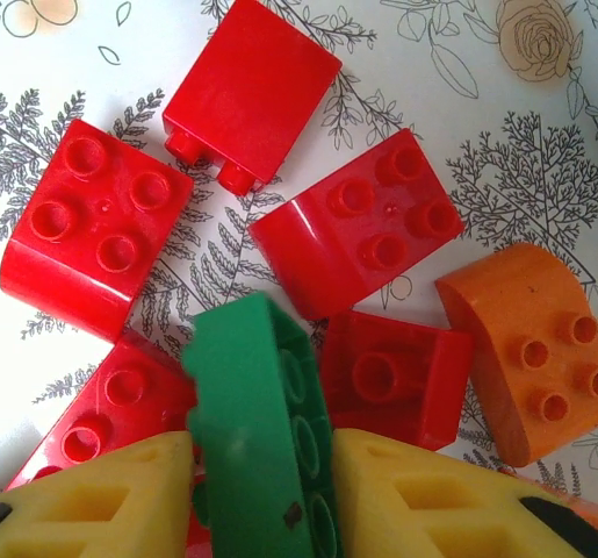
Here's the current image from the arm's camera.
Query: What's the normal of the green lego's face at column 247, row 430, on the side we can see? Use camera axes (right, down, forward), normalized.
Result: x=-0.28, y=-0.36, z=-0.89
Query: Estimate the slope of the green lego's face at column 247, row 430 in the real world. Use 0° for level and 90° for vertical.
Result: 38 deg
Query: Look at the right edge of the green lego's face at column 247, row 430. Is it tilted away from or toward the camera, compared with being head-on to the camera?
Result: Toward the camera
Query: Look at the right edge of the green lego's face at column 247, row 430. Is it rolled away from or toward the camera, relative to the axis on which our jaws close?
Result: Toward the camera
